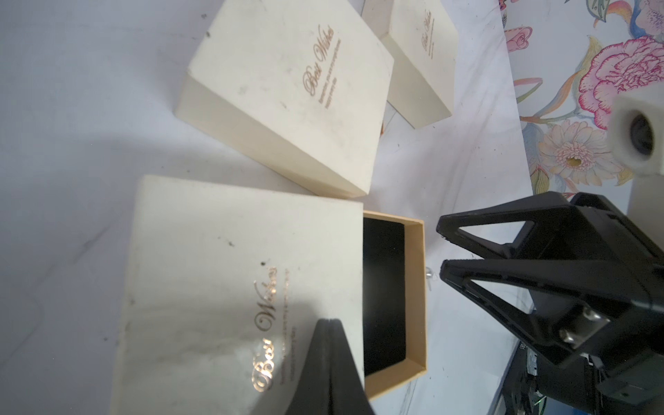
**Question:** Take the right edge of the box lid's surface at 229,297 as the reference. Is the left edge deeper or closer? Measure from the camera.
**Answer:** Closer

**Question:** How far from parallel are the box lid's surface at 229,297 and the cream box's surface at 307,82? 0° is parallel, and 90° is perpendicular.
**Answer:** 1°

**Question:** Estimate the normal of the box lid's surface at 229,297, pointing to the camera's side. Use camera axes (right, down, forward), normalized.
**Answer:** (0.61, -0.11, -0.78)

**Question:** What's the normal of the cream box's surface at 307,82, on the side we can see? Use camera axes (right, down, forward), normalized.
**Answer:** (0.62, -0.09, -0.78)

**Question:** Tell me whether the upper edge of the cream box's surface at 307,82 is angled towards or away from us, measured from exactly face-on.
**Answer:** Away from us

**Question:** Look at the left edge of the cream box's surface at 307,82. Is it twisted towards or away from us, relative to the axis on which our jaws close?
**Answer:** Towards us

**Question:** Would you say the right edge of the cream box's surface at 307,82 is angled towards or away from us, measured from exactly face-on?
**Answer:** Away from us

